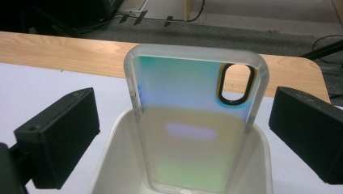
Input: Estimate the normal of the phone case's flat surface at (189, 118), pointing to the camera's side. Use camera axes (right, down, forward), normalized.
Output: [-0.16, 0.59, -0.79]
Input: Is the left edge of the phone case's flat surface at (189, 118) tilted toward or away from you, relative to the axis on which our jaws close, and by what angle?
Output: Away from me by 9°.
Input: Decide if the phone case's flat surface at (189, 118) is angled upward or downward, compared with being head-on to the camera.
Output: Downward.
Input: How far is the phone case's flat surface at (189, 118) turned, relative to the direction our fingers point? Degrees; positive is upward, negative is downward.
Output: -19
